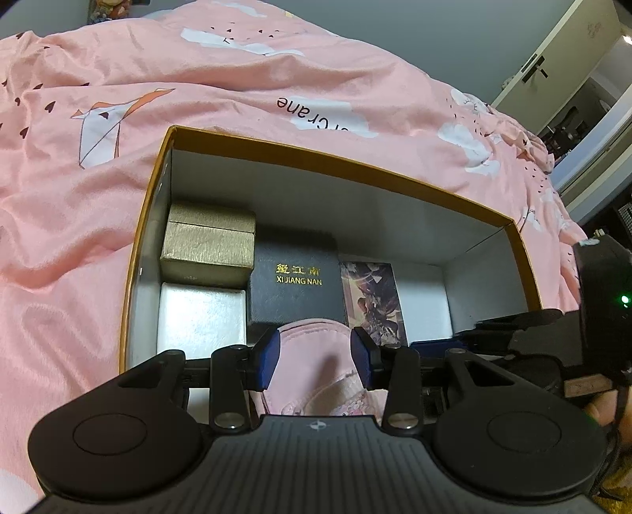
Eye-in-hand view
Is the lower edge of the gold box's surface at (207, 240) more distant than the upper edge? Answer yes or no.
No

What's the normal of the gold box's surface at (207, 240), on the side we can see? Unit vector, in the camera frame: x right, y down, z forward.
[0.43, -0.39, -0.81]

